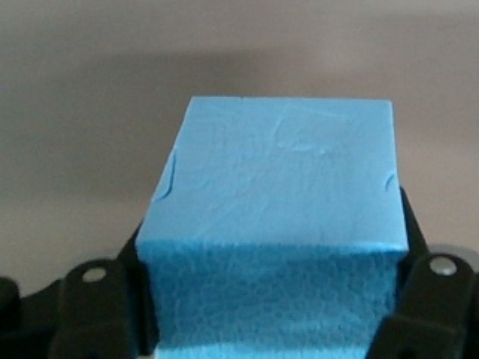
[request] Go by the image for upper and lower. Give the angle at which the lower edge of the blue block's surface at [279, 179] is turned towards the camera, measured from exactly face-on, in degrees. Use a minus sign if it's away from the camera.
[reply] 52
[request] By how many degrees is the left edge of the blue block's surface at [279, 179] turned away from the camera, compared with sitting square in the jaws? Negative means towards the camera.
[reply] -1
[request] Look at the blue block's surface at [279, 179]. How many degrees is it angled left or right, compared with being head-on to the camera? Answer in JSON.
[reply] {"direction": "left", "degrees": 2}
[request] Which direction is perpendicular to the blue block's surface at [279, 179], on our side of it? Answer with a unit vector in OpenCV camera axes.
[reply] [-0.06, -0.79, -0.61]
